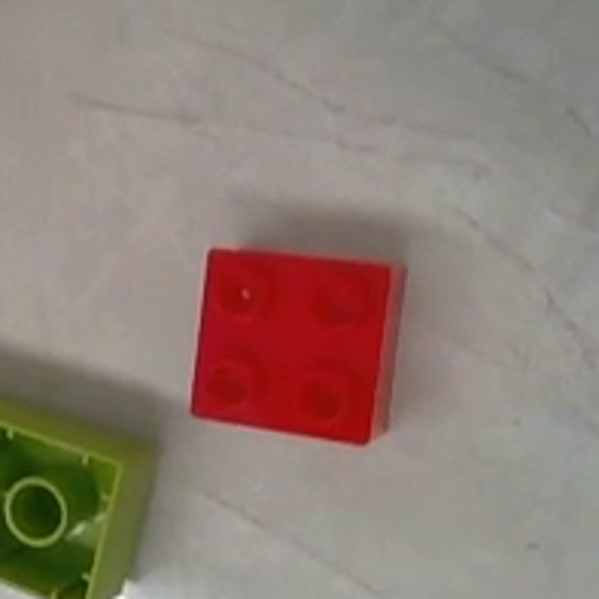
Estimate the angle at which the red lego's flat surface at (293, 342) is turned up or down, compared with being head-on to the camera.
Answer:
2° down
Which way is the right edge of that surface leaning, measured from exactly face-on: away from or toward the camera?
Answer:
Toward
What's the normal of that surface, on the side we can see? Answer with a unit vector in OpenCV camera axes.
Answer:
x=-0.20, y=0.01, z=-0.98
